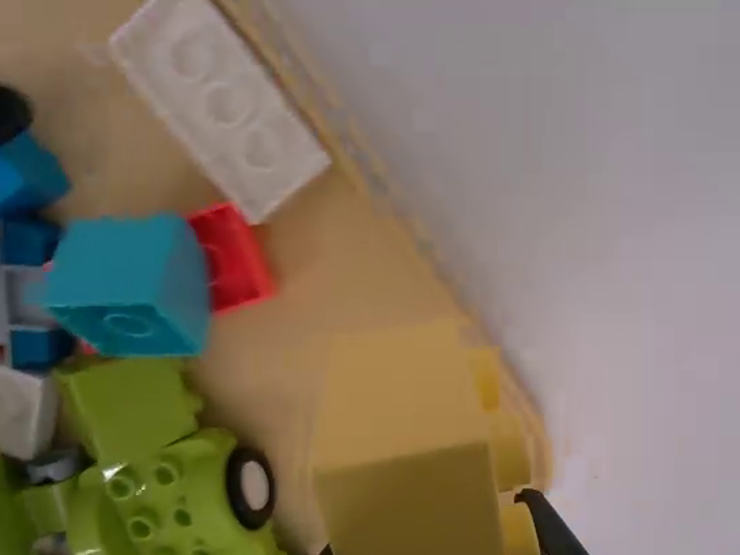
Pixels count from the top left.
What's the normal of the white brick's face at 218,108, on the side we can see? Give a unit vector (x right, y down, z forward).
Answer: x=-0.14, y=0.15, z=-0.98
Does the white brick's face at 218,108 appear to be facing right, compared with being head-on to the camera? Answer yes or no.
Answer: No
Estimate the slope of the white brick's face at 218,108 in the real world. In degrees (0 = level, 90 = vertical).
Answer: 1°
